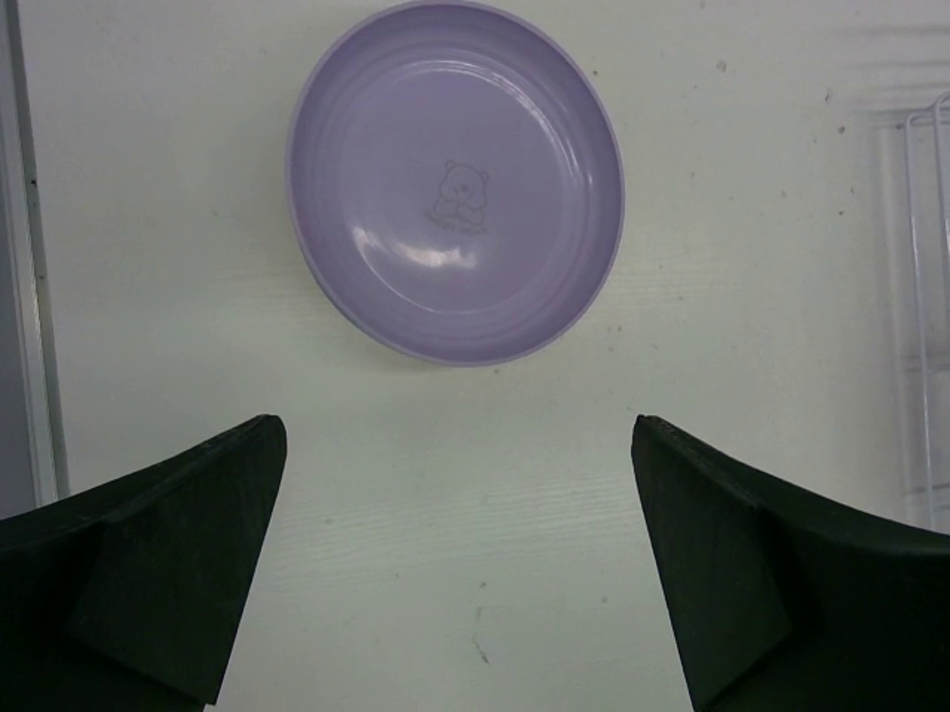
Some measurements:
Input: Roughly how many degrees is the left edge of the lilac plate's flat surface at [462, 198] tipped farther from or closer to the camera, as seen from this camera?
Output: 16 degrees closer to the camera
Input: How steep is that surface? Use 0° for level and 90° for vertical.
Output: 10 degrees
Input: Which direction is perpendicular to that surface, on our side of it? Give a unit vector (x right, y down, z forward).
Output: x=0.30, y=0.11, z=-0.95
